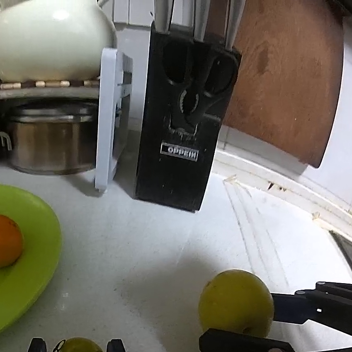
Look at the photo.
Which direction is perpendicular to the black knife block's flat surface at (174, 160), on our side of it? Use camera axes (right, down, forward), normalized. x=0.08, y=0.25, z=-0.97
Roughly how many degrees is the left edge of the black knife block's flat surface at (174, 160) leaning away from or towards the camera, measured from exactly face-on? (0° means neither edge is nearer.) Towards by 5°
